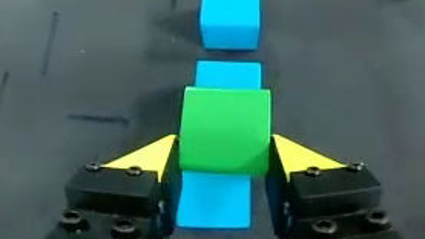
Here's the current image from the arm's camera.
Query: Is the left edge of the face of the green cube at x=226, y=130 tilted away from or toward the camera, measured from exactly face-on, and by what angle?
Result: 0°
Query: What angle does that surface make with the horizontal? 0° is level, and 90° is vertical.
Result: 3°
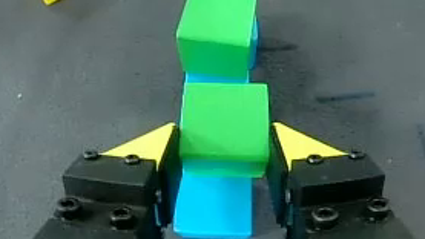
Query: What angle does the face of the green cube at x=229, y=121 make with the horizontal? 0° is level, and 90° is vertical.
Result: 1°
